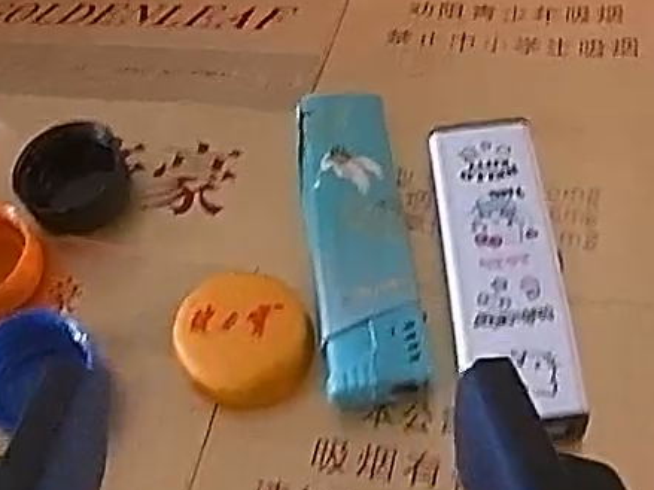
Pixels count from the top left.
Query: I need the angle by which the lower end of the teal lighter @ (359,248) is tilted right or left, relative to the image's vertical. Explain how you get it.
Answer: Ends: lower (380,406); upper (336,91)
Result: 8° right
